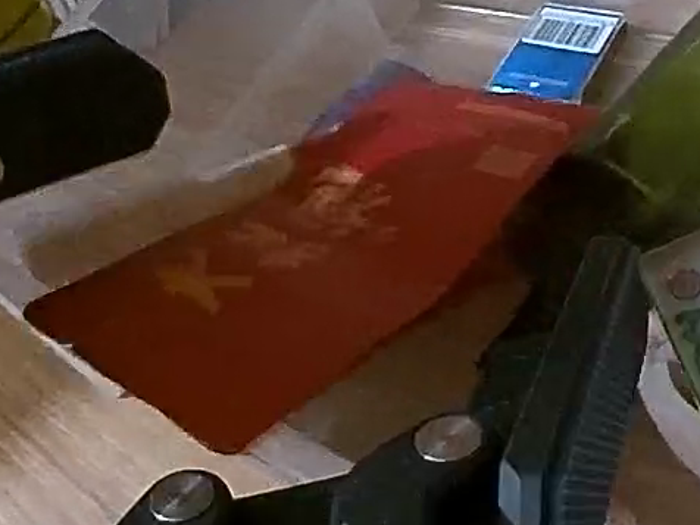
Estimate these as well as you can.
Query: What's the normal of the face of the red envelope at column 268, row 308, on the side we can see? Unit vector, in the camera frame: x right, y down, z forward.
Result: [-0.11, -0.87, -0.48]
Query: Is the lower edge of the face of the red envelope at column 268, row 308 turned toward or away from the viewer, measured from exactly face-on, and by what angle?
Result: 59° toward
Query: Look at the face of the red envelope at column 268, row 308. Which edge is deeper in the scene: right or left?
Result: Left
